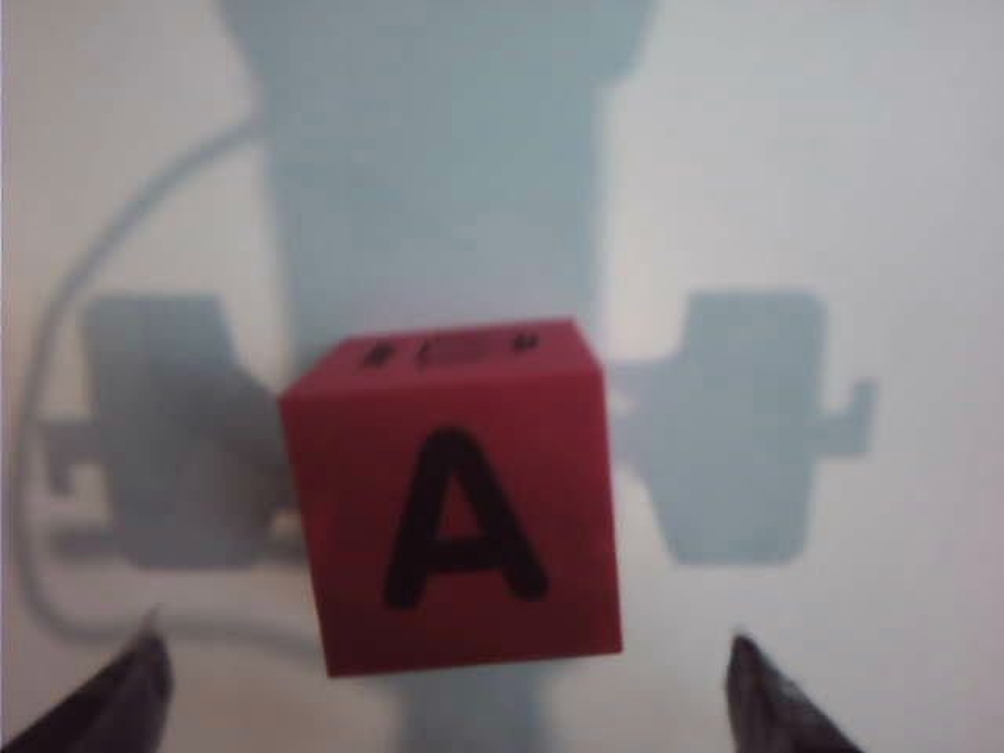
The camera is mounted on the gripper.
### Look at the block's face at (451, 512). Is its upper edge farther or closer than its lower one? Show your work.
Normal (right, down, forward): [-0.02, 0.22, -0.98]
Result: closer

